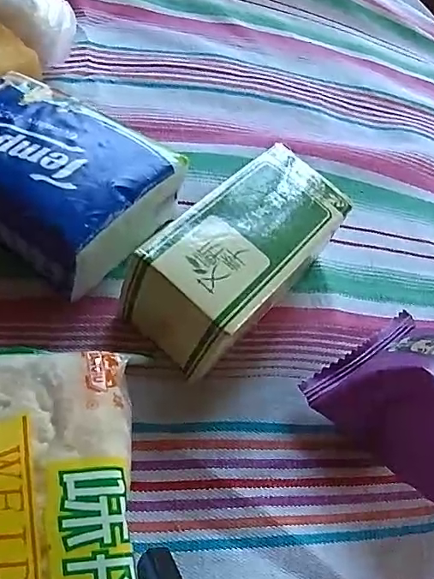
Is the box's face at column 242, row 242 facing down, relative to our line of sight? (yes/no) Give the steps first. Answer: Normal (right, down, forward): (0.28, -0.53, -0.80)
Result: No
